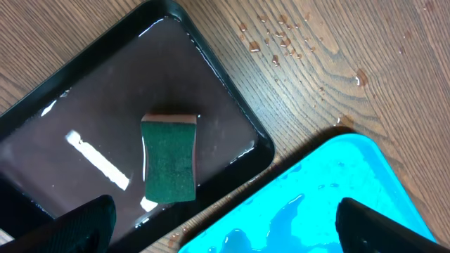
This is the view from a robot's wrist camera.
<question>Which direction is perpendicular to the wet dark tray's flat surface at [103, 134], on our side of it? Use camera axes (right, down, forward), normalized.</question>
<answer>x=0.10, y=0.28, z=-0.95</answer>
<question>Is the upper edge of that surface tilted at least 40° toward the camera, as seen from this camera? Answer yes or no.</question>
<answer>no</answer>
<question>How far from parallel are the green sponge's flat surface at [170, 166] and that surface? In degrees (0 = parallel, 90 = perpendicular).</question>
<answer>1°</answer>
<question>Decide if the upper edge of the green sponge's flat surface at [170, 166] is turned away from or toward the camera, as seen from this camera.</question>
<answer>toward</answer>
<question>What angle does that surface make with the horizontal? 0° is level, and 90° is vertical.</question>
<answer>2°</answer>
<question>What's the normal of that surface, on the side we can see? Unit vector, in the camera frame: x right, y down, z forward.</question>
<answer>x=0.12, y=0.29, z=-0.95</answer>
